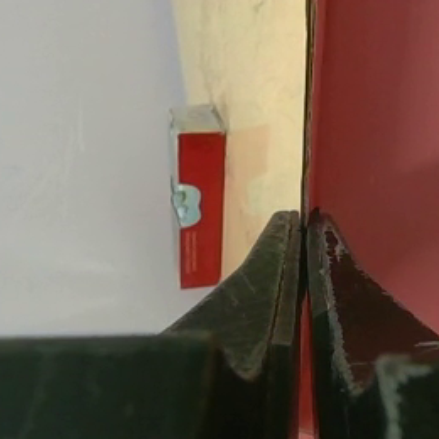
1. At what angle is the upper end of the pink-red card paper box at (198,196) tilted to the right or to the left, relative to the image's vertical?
2 degrees left
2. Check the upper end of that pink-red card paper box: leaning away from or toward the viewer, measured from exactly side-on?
toward
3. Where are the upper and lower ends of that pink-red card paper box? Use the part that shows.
(195,107) and (201,286)
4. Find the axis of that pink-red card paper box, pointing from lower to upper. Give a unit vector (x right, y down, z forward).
(-0.02, -0.77, -0.63)
